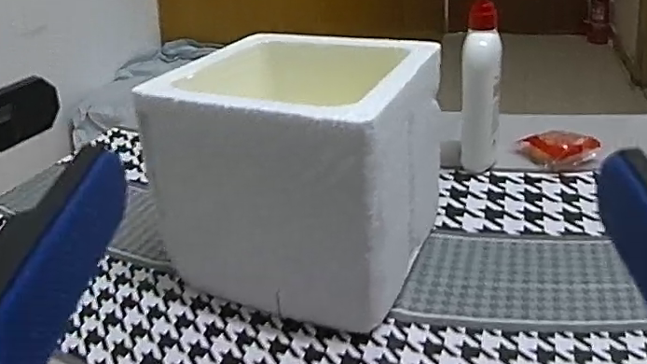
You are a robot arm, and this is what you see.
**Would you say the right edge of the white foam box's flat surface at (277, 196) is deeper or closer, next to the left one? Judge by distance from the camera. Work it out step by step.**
Normal (right, down, forward): [-0.40, 0.45, -0.80]
Result: Closer

